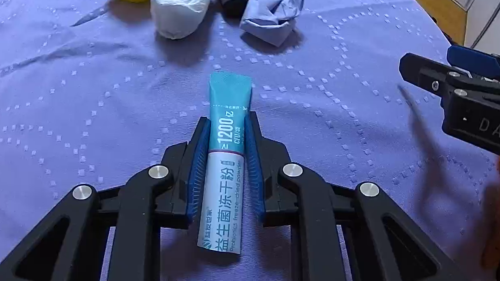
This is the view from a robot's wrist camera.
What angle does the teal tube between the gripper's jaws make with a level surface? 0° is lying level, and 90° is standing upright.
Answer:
3°
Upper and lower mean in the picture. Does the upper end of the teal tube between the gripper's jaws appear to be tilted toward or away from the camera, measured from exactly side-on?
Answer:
away
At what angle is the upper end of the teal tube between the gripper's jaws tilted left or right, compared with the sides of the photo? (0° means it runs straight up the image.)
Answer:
4° right
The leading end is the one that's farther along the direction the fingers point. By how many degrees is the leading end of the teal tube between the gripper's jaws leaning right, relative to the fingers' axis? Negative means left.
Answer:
5
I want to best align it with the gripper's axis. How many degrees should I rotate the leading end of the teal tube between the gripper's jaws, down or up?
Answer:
turn it 32° down
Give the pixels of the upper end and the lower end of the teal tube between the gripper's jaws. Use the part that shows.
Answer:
(232,72) and (219,253)
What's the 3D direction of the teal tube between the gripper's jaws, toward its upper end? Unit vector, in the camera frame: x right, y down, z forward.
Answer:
x=0.01, y=-0.91, z=0.42
